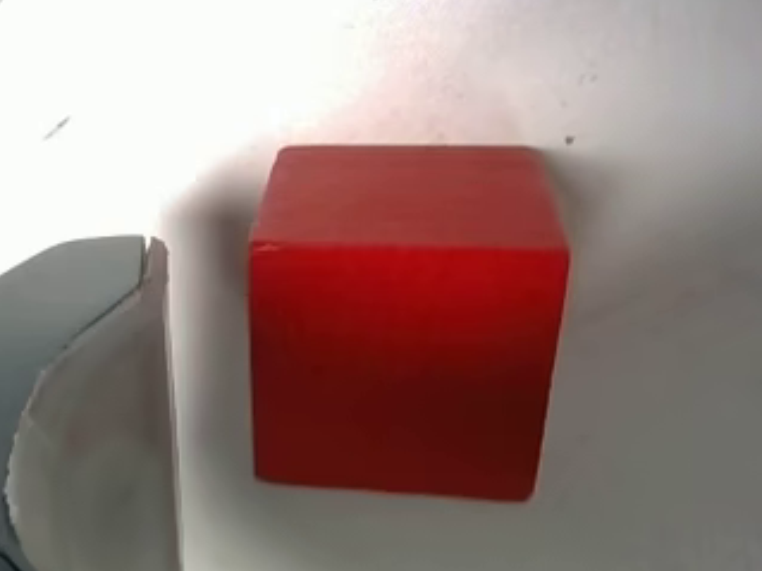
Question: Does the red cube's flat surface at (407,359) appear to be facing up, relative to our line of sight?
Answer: No

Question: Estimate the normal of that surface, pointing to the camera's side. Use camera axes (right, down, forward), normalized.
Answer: [-0.01, 0.42, -0.91]

